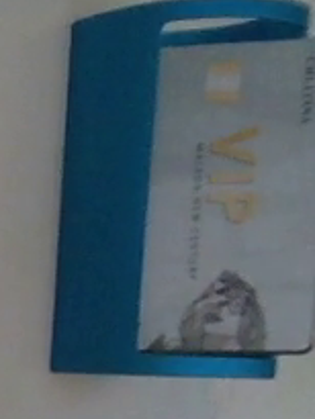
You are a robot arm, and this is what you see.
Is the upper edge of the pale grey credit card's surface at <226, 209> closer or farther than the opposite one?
farther

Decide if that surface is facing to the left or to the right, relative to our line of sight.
to the right

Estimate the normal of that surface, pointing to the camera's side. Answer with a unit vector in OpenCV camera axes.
[0.47, -0.22, -0.85]

